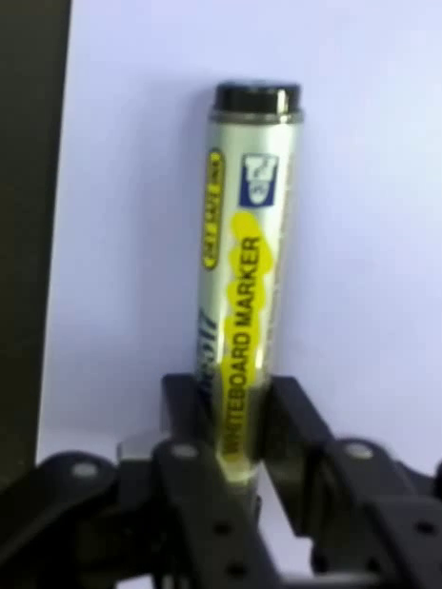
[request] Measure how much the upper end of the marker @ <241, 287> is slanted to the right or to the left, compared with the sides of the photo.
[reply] 5° right
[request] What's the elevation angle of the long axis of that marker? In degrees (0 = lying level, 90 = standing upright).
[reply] 2°
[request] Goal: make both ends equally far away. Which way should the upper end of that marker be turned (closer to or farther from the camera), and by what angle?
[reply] Turn it 19° farther from the camera
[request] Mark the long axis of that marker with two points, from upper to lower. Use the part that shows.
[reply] <258, 81> and <225, 482>
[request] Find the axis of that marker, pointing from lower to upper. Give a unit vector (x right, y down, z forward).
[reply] [0.06, -0.95, -0.32]
